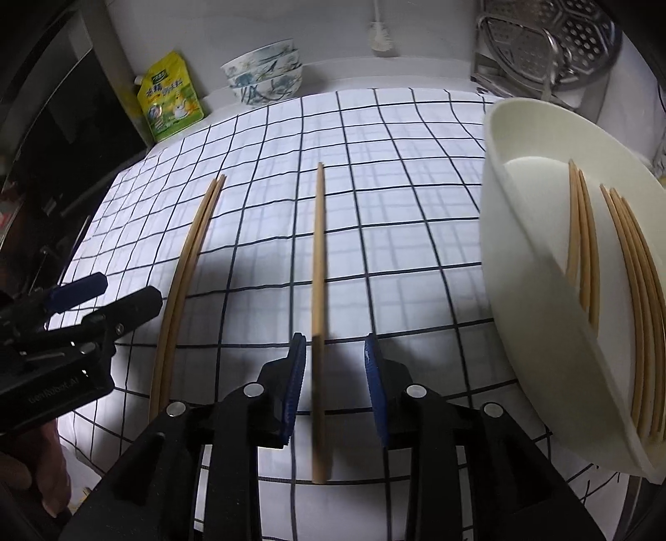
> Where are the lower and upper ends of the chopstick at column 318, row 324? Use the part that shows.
column 319, row 483 and column 321, row 162
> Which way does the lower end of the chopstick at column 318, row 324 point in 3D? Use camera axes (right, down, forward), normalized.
(0.01, 0.85, -0.53)
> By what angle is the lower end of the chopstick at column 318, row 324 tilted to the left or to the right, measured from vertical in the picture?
0°
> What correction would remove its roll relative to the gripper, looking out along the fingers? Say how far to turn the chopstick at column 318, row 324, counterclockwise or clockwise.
Turn it CW by 1°
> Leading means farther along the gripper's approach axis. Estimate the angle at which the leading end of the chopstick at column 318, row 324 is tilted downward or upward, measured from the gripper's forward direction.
Up by 46°
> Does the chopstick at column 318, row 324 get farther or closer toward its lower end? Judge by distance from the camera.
Closer
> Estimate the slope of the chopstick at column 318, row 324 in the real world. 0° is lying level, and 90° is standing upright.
0°
